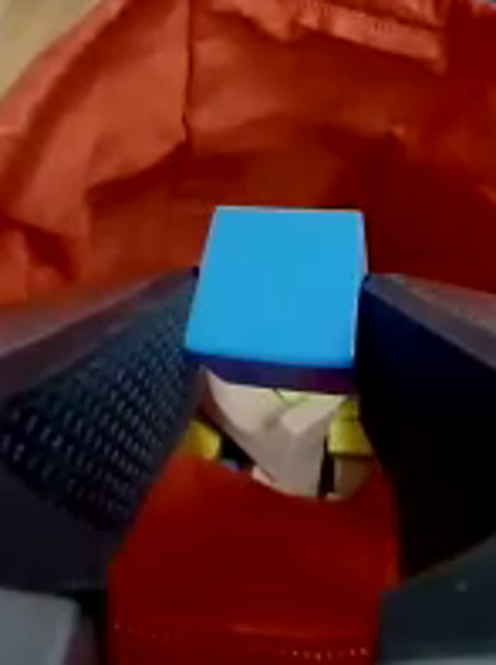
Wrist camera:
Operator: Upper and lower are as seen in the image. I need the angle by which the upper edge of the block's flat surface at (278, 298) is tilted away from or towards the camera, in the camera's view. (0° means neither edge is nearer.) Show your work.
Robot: Normal (right, down, forward): x=-0.21, y=-0.23, z=-0.95
Result: away by 17 deg
